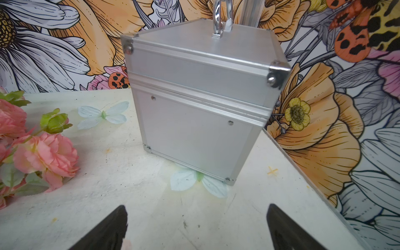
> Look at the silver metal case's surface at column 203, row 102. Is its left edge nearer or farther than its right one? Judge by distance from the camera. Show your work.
Normal (right, down, forward): (-0.33, 0.56, -0.76)
Result: farther
